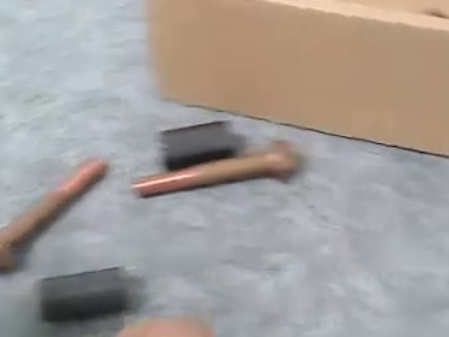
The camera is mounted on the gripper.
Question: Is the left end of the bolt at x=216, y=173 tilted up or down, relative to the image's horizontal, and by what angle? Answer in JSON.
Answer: {"direction": "down", "degrees": 11}

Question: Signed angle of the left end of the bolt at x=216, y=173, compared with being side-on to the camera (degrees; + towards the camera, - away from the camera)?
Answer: 2

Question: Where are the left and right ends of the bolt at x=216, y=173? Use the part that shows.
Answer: x=133, y=189 and x=300, y=156

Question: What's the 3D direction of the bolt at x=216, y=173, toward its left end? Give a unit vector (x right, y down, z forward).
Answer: x=-0.98, y=0.18, z=-0.05

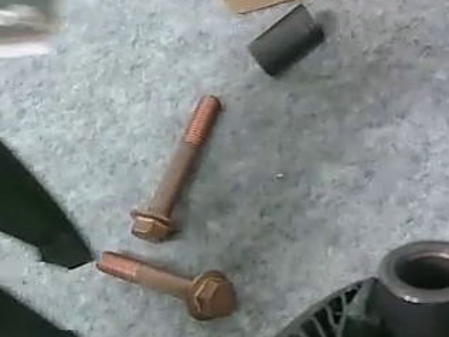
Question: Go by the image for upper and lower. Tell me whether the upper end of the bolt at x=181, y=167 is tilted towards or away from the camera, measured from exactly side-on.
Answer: Away.

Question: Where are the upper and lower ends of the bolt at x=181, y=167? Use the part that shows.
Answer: x=214, y=97 and x=146, y=240

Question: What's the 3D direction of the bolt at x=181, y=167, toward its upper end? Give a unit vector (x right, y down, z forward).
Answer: x=0.35, y=-0.85, z=0.39

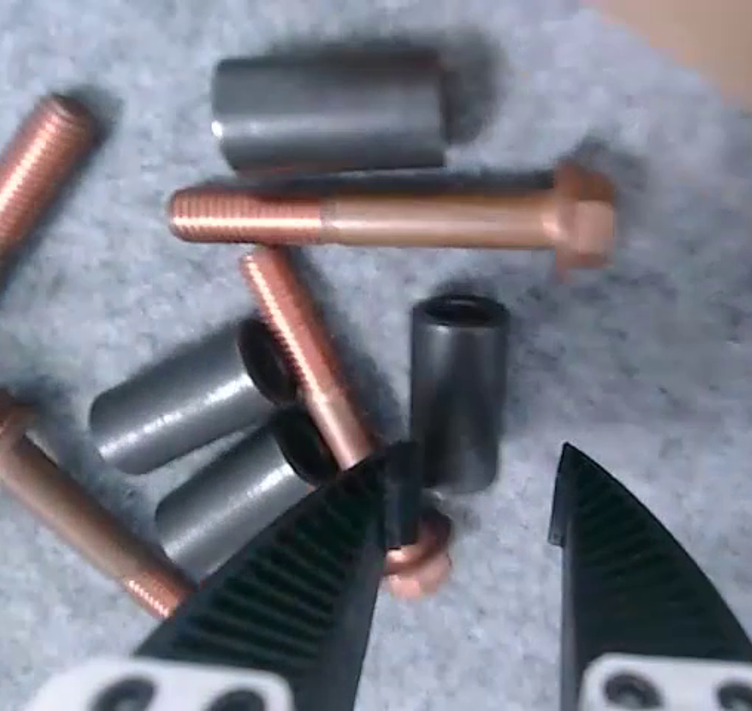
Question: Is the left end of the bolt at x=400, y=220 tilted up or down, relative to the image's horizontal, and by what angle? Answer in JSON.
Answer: {"direction": "none", "degrees": 0}

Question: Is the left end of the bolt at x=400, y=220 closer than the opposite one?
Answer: No.

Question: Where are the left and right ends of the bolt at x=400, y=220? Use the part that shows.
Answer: x=169, y=219 and x=615, y=219

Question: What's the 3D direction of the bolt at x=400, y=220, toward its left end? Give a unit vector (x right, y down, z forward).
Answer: x=-0.97, y=-0.02, z=0.24

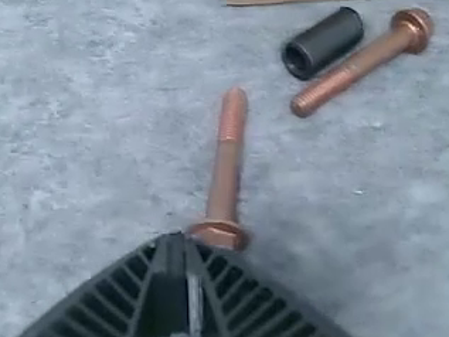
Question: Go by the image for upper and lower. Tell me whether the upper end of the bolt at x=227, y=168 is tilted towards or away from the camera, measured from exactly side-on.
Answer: Away.

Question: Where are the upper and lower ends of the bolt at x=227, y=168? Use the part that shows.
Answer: x=237, y=88 and x=217, y=248

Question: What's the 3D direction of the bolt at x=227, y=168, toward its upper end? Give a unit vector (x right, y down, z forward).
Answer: x=0.10, y=-0.76, z=0.65

